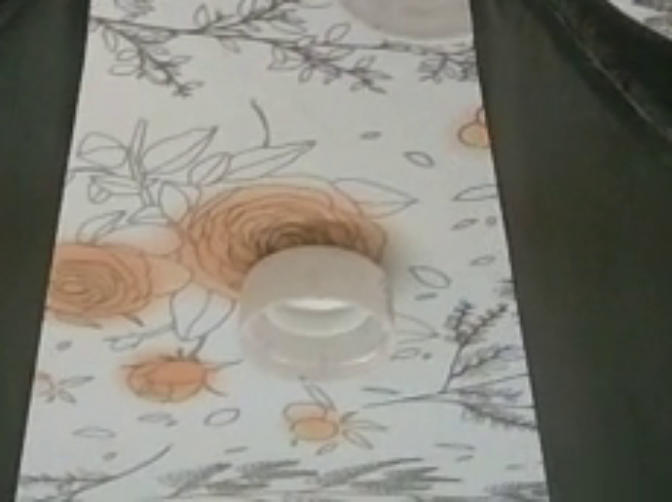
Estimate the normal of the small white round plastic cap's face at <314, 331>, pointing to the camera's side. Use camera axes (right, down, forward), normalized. [0.03, 0.72, -0.69]
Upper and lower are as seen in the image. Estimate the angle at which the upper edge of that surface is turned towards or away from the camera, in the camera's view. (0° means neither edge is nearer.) Towards by 50 deg.
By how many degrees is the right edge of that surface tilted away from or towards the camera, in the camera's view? Away by 1 deg.
